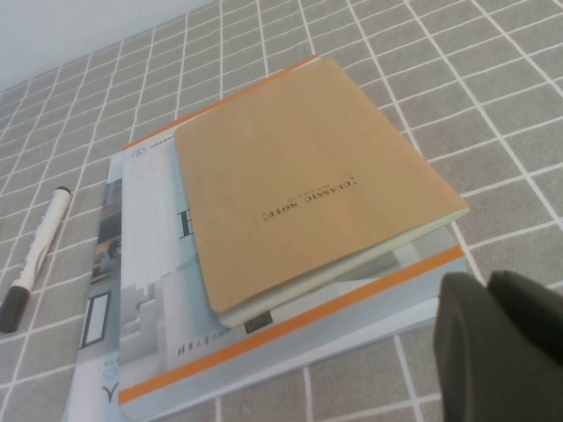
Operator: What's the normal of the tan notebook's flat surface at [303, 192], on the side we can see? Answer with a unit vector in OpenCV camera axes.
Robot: (-0.37, -0.70, -0.61)
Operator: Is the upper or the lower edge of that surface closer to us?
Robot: Lower.
